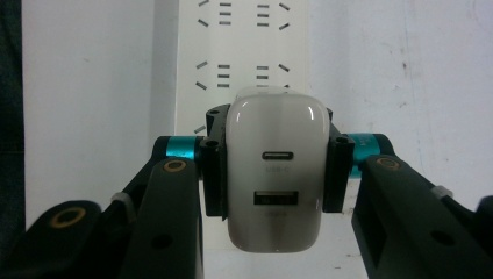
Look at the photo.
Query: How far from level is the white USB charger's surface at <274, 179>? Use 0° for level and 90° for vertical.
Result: 15°
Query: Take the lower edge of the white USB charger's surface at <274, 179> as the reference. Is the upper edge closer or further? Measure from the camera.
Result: closer
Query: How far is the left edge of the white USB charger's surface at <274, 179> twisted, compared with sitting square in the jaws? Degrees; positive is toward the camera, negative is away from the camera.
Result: -1
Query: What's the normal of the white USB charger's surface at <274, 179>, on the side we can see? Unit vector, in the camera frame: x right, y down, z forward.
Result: x=-0.02, y=0.19, z=-0.98
